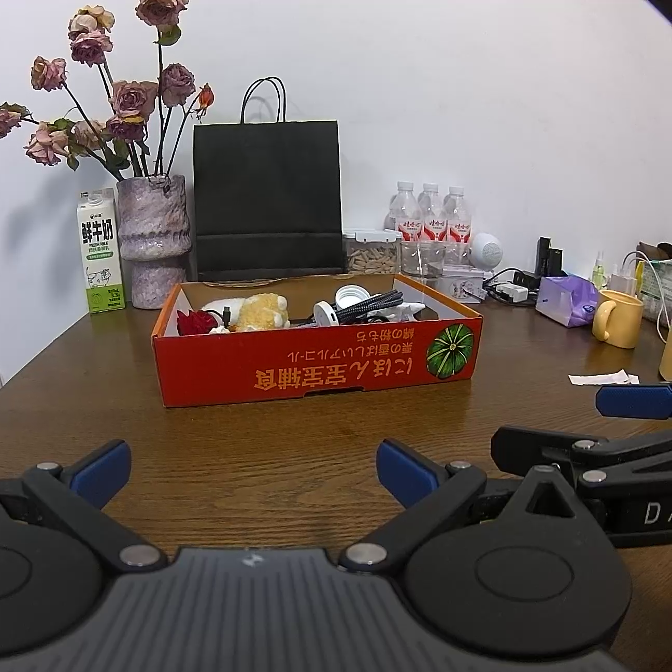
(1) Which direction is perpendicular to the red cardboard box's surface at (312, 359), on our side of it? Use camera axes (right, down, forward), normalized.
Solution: x=0.28, y=0.38, z=-0.88
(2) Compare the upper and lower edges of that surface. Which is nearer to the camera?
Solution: Upper
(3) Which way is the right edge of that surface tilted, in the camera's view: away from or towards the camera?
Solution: Away
